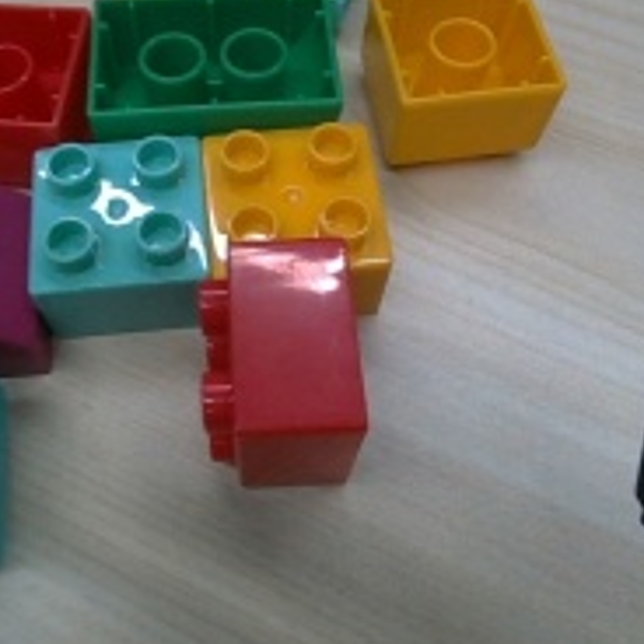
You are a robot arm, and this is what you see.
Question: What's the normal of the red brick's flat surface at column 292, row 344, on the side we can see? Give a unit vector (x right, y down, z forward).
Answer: (0.08, -0.42, -0.90)

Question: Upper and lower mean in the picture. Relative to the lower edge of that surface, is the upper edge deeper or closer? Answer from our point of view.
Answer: deeper

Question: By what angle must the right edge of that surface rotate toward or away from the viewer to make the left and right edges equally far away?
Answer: turn it 3 degrees toward the viewer

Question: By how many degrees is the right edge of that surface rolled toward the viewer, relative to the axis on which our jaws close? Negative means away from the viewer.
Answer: 2

